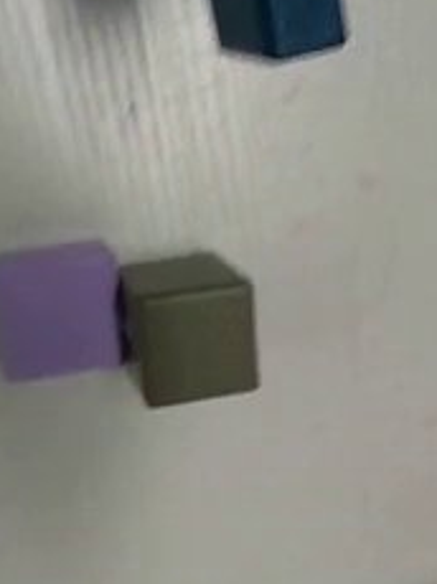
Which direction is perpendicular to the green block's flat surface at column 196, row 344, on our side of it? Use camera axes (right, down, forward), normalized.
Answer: (0.28, 0.24, -0.93)
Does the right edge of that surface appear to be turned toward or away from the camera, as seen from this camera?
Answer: Away
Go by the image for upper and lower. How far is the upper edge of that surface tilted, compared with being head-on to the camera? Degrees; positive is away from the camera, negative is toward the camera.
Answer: -17
